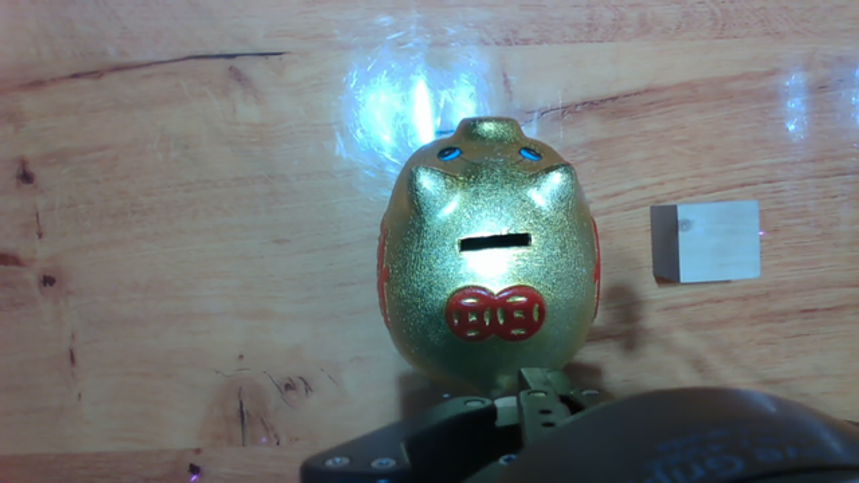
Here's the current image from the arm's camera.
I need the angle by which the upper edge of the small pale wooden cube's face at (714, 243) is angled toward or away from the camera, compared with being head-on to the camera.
3° toward.
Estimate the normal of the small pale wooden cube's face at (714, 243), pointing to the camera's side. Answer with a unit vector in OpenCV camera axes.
[-0.01, 0.05, -1.00]
